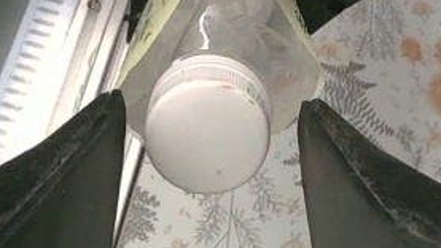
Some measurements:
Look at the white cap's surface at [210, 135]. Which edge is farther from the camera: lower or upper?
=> lower
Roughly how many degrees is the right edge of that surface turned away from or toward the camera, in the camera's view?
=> toward by 3 deg
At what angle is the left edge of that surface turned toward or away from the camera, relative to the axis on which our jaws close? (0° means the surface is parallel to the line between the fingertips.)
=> away by 2 deg
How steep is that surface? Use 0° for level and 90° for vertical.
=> 45 deg
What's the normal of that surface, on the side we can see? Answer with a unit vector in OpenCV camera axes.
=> x=-0.03, y=0.52, z=-0.85
